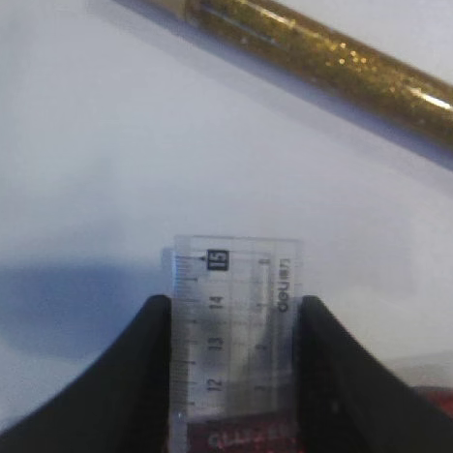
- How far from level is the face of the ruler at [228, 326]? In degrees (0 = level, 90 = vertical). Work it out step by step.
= Normal (right, down, forward): x=-0.04, y=0.17, z=-0.98
Up: x=-0.08, y=0.04, z=-1.00
Result: 8°
